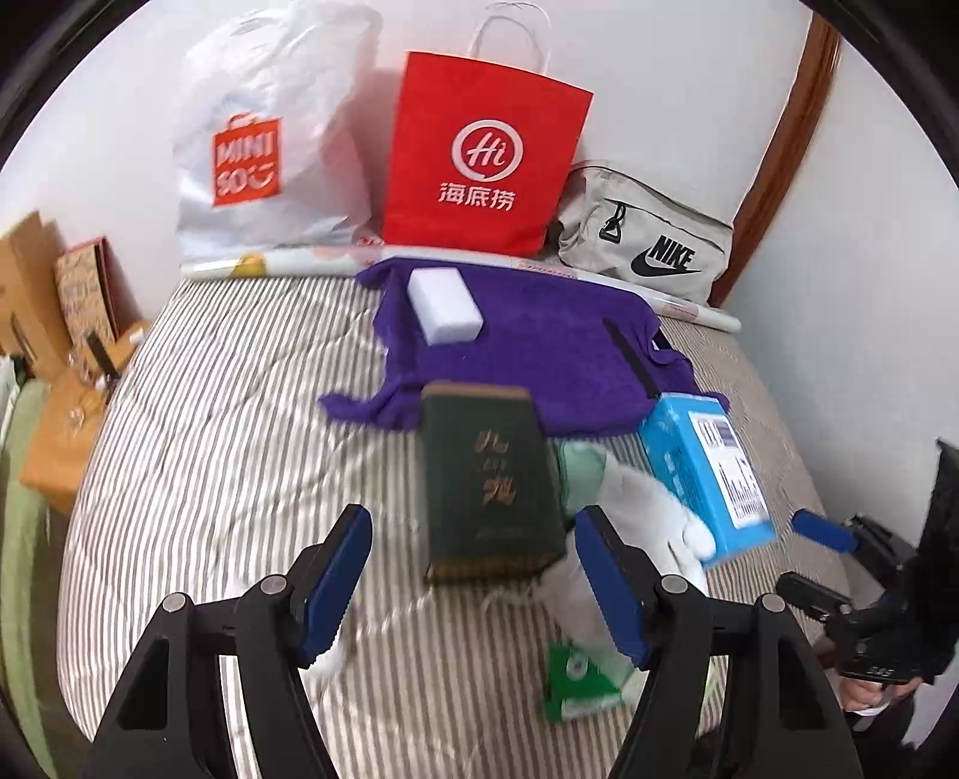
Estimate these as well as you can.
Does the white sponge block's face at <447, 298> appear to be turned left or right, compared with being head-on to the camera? right
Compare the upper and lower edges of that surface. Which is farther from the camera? the upper edge
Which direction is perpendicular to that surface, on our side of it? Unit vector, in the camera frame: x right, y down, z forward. x=0.29, y=-0.53, z=-0.80
